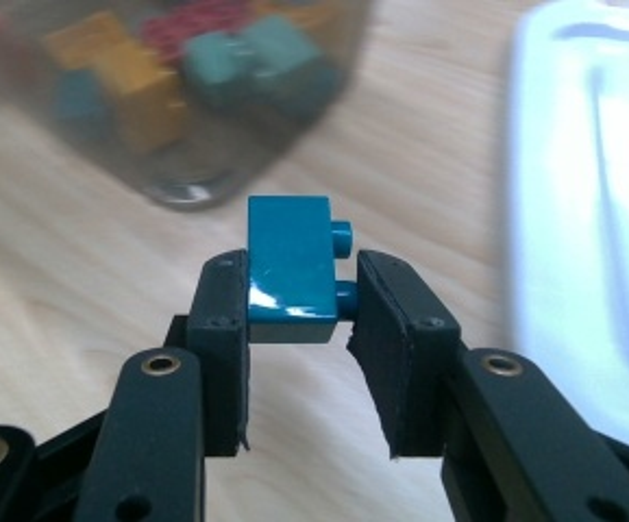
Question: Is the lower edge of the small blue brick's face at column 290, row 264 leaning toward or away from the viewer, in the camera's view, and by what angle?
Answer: 28 degrees toward

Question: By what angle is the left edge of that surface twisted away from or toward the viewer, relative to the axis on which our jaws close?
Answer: 3 degrees away

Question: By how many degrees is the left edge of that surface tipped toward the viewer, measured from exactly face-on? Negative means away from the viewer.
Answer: 1

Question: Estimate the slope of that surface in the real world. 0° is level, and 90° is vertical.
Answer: 2 degrees

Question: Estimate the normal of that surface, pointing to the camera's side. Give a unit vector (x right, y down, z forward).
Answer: [0.05, -0.48, -0.87]

